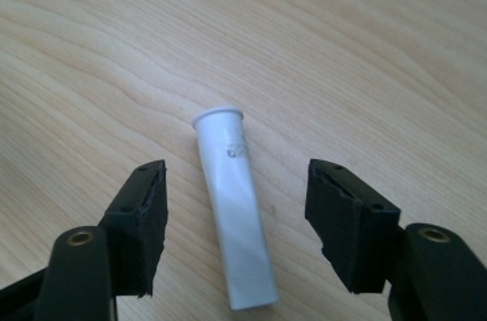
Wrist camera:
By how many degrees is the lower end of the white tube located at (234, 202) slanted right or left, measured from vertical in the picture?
right by 11 degrees

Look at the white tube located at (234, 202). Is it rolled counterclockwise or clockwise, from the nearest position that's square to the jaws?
counterclockwise

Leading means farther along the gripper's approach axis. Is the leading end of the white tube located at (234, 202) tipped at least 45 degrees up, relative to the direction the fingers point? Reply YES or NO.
YES

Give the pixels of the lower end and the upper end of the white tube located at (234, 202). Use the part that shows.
(255, 307) and (216, 108)

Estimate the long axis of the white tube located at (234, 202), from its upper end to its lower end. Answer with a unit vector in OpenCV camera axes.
[0.20, 0.95, -0.25]

